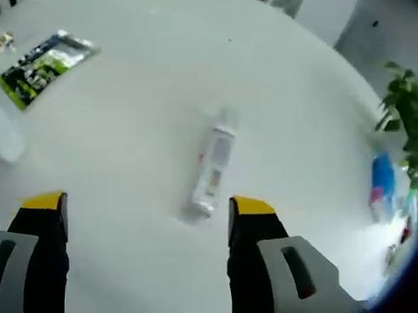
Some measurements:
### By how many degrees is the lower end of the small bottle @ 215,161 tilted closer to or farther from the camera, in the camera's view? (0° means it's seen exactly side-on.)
Closer to the camera by 29°.

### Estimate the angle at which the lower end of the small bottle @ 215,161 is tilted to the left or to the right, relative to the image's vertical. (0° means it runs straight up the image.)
To the left by 16°.

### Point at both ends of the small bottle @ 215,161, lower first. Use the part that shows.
198,213 and 227,109

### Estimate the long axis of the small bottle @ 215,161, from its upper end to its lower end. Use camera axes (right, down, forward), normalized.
(-0.25, 0.85, -0.46)

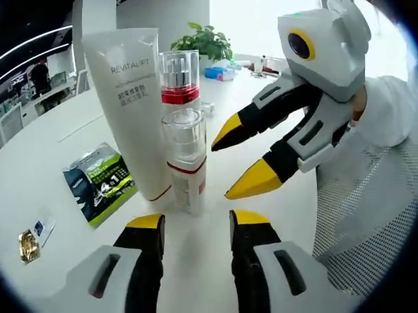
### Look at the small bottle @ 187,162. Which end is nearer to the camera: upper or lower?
The upper end.

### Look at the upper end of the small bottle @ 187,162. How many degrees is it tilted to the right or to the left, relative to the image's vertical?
To the left by 4°.

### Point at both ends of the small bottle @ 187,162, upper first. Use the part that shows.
184,108 and 192,215

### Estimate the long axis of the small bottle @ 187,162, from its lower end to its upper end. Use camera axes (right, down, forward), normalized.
(0.02, -0.81, -0.59)

